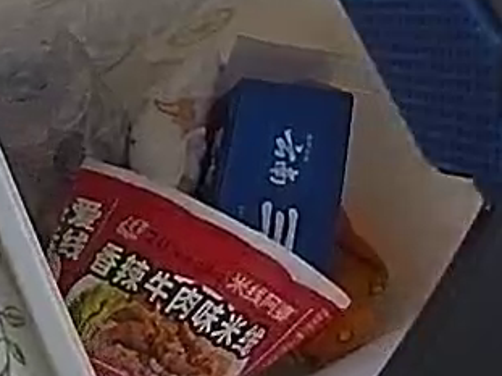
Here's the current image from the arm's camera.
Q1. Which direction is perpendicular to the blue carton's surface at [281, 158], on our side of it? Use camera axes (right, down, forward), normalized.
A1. x=0.26, y=-0.30, z=-0.92

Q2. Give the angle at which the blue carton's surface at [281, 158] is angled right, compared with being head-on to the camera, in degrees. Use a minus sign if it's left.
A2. 17

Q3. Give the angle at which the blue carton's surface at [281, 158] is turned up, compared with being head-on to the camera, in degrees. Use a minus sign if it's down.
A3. 20

